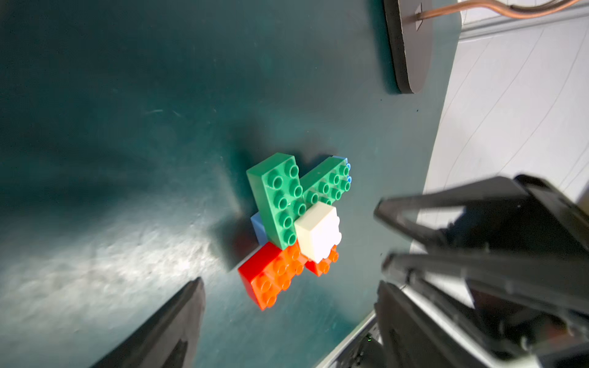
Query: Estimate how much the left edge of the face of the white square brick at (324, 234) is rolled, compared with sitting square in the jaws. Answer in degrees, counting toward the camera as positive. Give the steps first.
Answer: Normal (right, down, forward): [0.73, 0.21, -0.65]
Line between the fingertips: [1.00, 0.00, 0.01]
Result: 46
